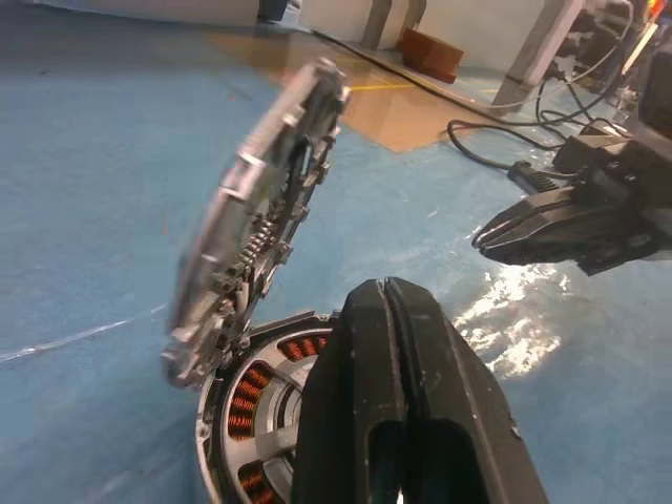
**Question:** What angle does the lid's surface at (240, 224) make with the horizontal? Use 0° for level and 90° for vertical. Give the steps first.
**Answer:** Normal (right, down, forward): (0.91, 0.41, -0.09)
Up: (0.30, -0.76, -0.57)
Result: 89°

